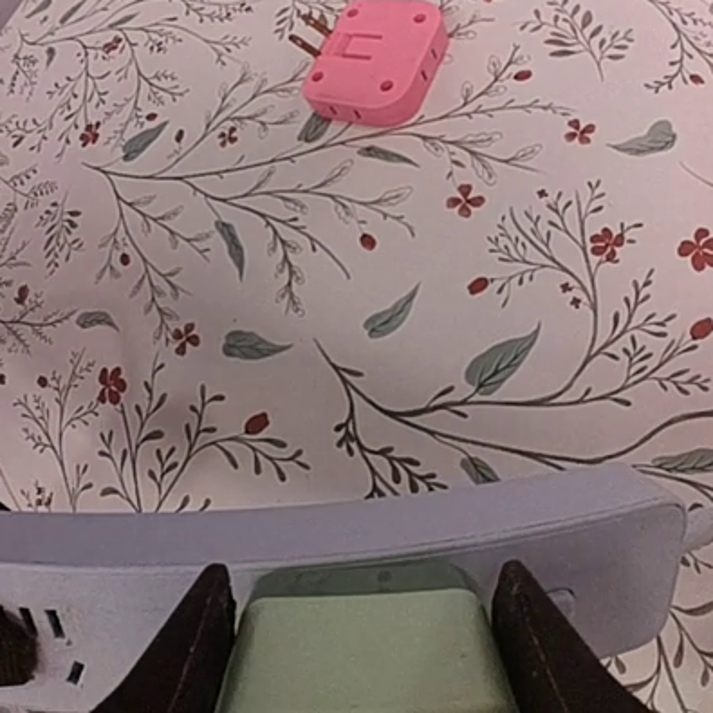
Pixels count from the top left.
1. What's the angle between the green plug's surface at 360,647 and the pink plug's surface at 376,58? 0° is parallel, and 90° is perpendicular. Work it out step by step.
Normal (right, down, forward): [-0.05, -0.98, -0.21]
Other normal: [-0.35, -0.23, -0.91]
Result: 64 deg
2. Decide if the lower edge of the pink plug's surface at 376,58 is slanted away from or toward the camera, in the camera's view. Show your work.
Normal (right, down, forward): [-0.35, -0.23, -0.91]
Result: toward
